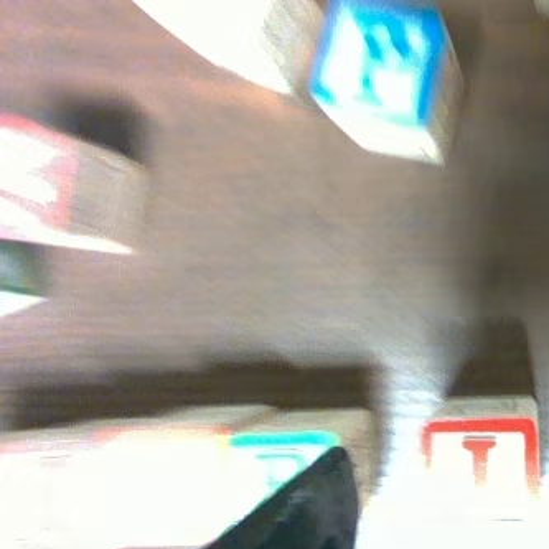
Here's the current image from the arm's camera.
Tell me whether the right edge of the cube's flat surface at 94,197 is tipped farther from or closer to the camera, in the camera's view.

farther

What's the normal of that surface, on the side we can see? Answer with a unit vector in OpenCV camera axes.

x=0.88, y=0.13, z=-0.46

